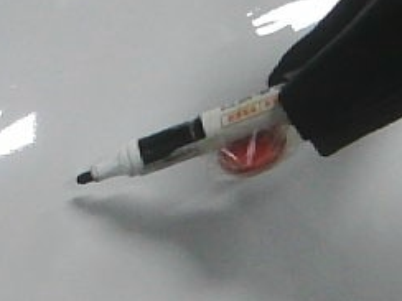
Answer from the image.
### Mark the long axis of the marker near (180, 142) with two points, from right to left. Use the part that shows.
(284, 103) and (77, 181)

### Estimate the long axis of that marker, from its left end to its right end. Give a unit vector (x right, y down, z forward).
(0.93, -0.33, -0.17)

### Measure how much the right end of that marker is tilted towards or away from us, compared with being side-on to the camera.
11 degrees towards us.

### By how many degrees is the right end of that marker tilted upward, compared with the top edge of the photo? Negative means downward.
20

